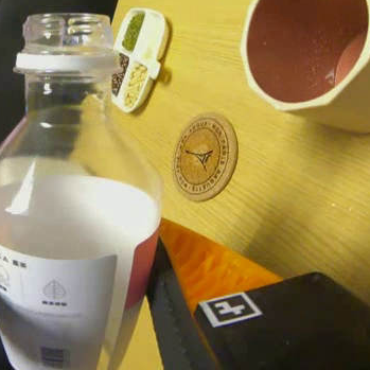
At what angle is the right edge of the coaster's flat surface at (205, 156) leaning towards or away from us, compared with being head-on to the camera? Towards by 46°
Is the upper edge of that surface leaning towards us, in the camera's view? No
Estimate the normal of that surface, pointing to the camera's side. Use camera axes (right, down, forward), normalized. x=-0.75, y=-0.09, z=-0.66
